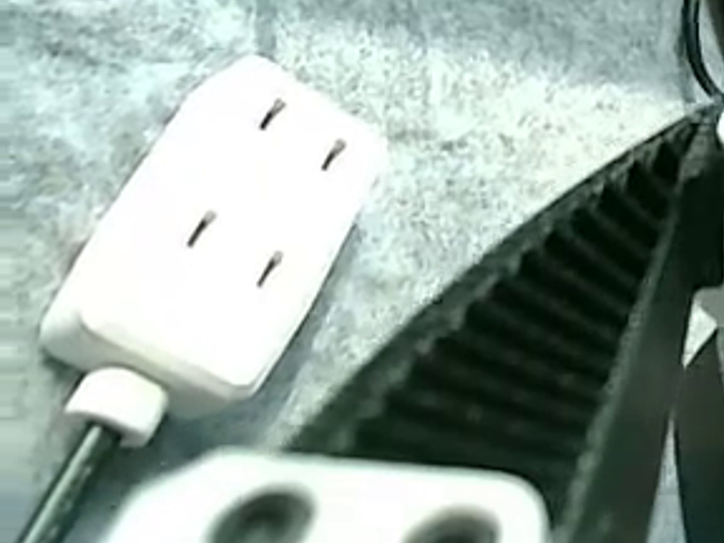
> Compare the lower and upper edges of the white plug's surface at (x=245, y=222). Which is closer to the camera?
The lower edge.
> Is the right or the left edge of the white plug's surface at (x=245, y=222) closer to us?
The left edge.
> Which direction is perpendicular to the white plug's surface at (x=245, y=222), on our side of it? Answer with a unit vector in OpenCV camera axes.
x=0.49, y=-0.23, z=-0.84
